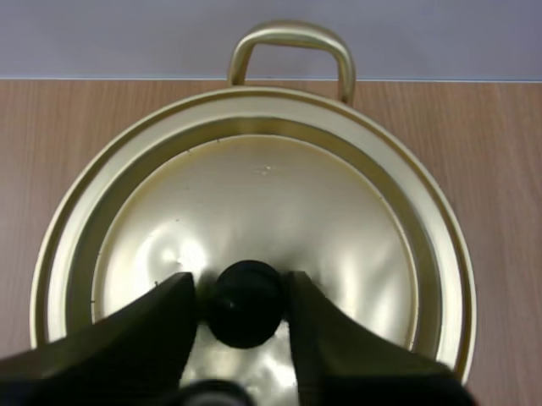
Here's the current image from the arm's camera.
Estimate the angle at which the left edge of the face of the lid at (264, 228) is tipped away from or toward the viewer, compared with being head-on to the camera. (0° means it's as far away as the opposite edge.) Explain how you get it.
Normal (right, down, forward): x=0.00, y=-0.14, z=-0.99
Result: 1° away

